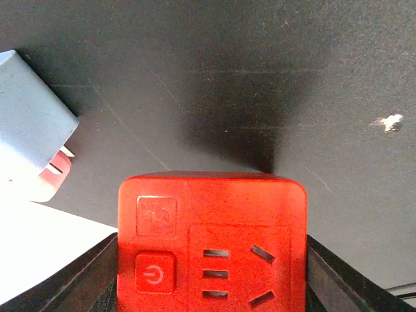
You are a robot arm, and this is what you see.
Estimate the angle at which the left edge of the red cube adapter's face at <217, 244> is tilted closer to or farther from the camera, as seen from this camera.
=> farther by 2 deg
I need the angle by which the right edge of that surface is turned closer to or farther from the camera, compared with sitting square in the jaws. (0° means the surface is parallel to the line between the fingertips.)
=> closer by 3 deg
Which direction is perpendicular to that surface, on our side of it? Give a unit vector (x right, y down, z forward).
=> (-0.06, -0.03, -1.00)
